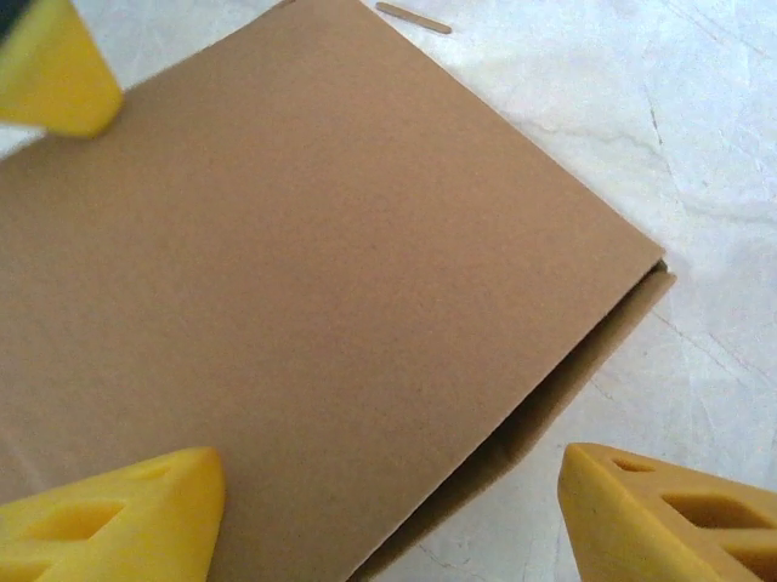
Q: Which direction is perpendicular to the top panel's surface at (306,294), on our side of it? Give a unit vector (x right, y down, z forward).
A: [0.04, -0.37, -0.93]
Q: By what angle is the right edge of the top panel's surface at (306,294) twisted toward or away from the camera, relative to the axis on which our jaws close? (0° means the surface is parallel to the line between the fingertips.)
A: 2 degrees away from the camera.
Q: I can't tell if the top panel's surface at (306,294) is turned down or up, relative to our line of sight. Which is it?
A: Up.
